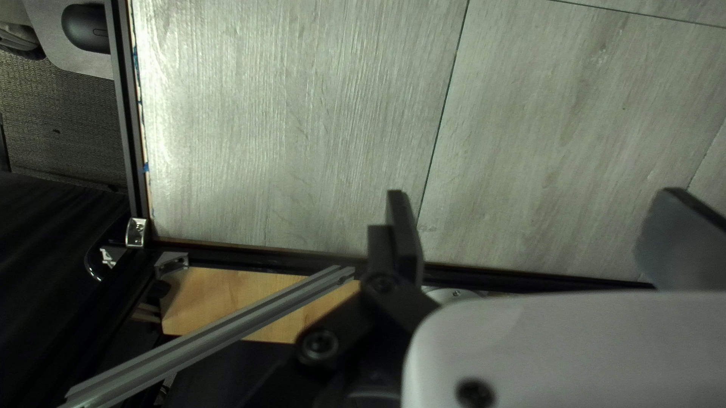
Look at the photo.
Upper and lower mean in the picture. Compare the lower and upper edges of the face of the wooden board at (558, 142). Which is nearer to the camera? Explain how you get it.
Normal (right, down, forward): [0.04, 0.46, -0.89]
Result: Upper

